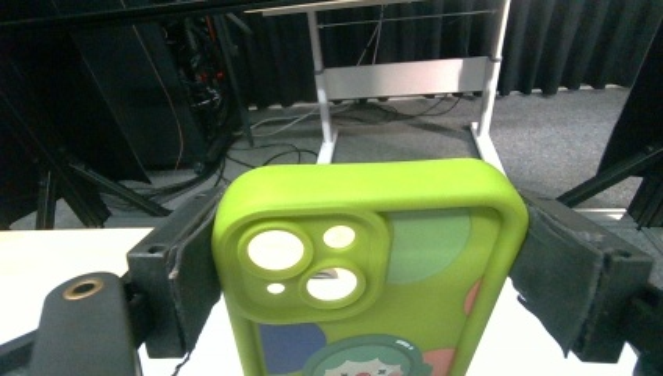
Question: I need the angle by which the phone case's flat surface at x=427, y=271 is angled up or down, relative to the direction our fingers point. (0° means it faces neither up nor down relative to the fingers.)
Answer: 9 deg down

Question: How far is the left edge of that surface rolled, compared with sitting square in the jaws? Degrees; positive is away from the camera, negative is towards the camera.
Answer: -5

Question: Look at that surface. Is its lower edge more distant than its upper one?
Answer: Yes

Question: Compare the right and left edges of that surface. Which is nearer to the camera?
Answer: Left

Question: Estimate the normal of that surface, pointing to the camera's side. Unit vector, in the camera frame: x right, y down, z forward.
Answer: (0.09, 0.46, -0.88)

